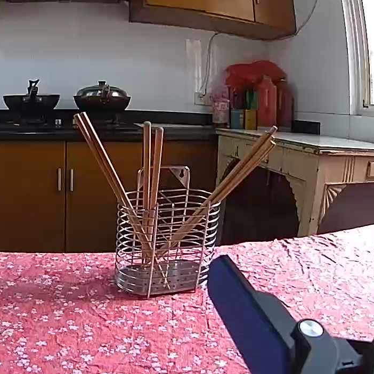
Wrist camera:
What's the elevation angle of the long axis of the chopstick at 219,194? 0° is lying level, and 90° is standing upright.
53°
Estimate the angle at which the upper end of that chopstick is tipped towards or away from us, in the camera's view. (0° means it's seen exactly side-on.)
towards us by 15°
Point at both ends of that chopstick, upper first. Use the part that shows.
277,128 and 156,256
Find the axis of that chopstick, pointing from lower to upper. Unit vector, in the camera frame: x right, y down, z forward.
[0.66, -0.70, -0.29]
